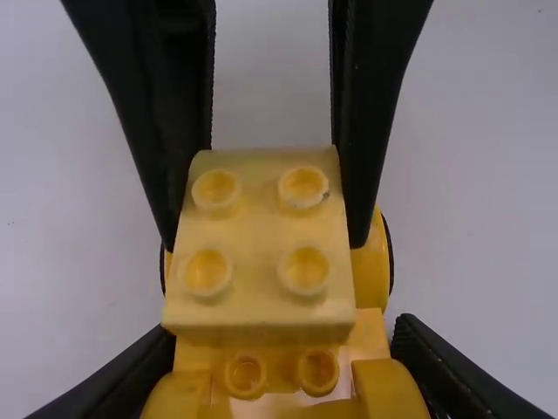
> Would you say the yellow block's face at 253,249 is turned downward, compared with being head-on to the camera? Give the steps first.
Normal (right, down, forward): [-0.10, -0.34, -0.94]
Result: no
